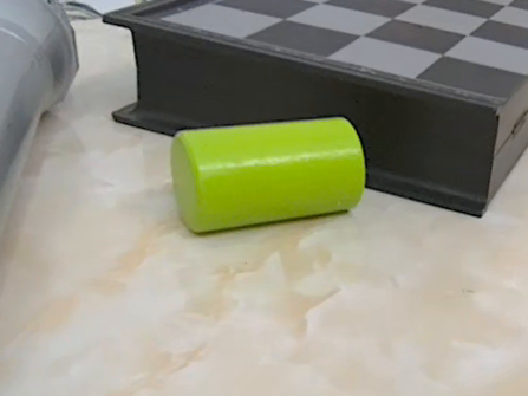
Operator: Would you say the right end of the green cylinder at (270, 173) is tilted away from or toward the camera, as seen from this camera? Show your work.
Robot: Ends: right (364, 162); left (172, 184)
Axis, left to right (right, down, forward): (0.95, -0.13, 0.29)
Result: away
